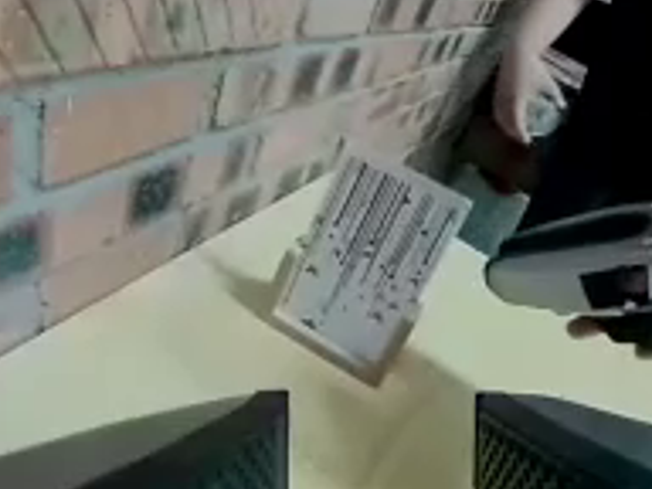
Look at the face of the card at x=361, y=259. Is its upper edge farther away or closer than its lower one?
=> closer
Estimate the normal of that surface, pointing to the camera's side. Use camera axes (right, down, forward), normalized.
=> x=-0.27, y=0.25, z=-0.93
